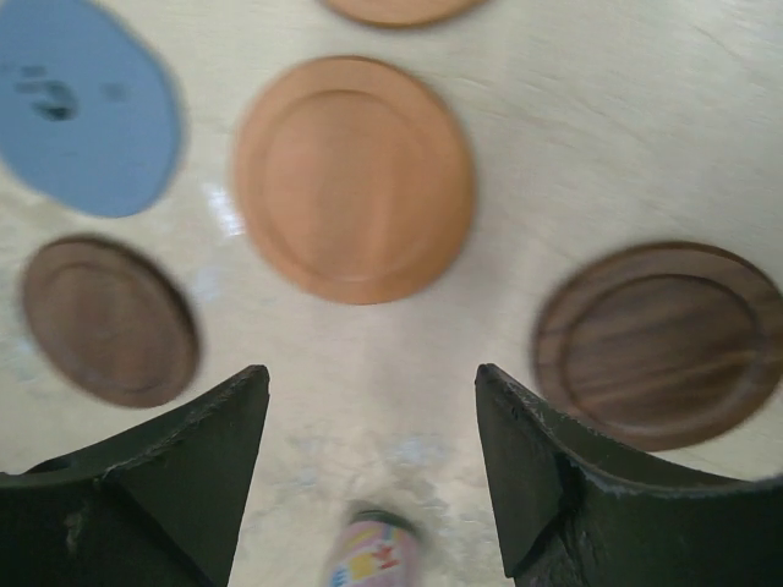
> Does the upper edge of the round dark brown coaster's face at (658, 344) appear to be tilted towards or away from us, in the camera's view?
Towards
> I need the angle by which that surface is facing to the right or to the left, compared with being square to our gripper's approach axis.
12° left
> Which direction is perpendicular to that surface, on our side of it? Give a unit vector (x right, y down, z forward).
[-0.19, 0.38, -0.90]
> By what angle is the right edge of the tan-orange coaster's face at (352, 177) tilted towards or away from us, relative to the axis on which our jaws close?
11° towards
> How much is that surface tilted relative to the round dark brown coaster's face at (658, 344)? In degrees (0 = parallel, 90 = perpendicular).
1°
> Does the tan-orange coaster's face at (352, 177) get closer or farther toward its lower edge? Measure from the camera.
Farther
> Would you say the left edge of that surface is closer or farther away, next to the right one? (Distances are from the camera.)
Farther away
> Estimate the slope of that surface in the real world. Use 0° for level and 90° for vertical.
0°
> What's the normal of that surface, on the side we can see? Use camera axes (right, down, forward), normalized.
[-0.20, 0.40, -0.90]
